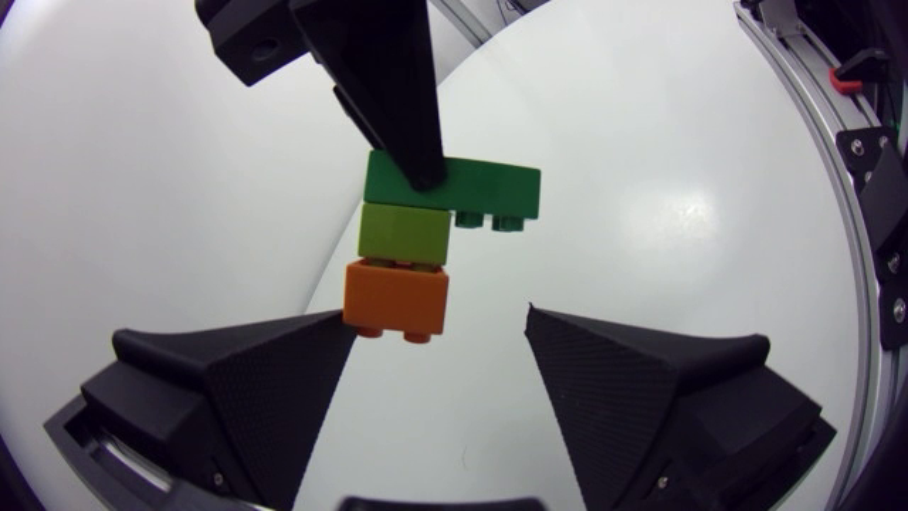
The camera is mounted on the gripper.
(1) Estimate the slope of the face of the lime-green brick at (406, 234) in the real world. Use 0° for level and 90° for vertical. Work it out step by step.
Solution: Normal (right, down, forward): [0.11, 0.04, -0.99]
Up: [-0.65, -0.48, -0.58]
Result: 60 degrees
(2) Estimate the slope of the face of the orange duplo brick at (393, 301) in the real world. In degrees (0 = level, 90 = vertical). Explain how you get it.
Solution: Normal (right, down, forward): [0.09, 0.04, -1.00]
Up: [-0.65, -0.48, -0.58]
Result: 60 degrees
